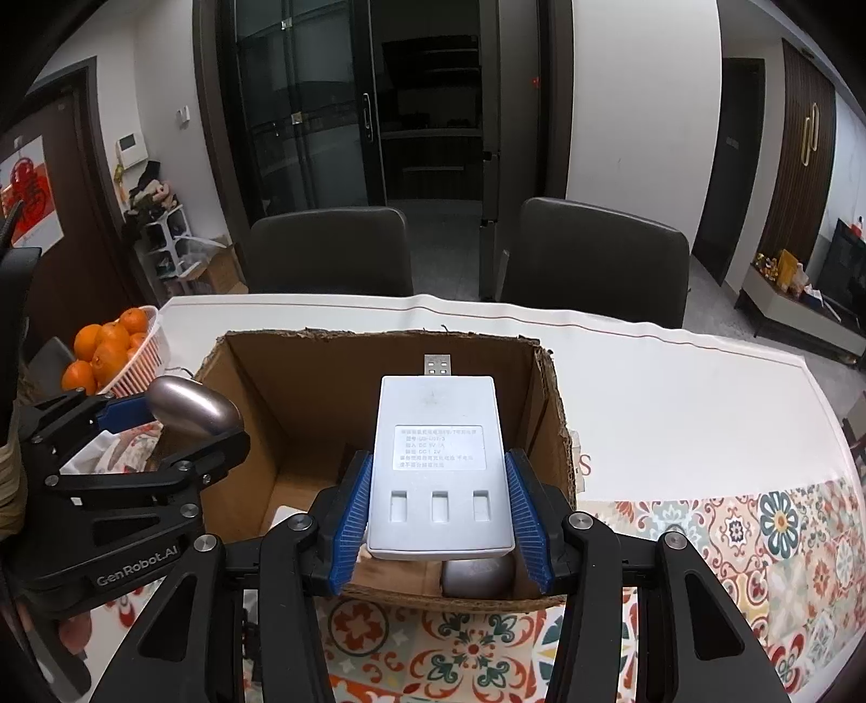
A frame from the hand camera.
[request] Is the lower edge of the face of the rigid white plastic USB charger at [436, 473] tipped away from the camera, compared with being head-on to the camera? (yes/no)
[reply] No.
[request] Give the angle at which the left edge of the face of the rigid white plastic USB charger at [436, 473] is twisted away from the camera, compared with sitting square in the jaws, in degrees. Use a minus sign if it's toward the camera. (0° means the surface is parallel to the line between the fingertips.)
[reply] 0
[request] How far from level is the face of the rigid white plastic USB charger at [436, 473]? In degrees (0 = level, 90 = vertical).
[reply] 10 degrees.
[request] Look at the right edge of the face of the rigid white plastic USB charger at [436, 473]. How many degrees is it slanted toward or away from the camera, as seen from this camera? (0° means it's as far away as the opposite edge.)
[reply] 0 degrees.
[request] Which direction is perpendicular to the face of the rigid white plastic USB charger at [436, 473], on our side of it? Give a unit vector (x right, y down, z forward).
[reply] x=-0.01, y=-0.63, z=-0.78
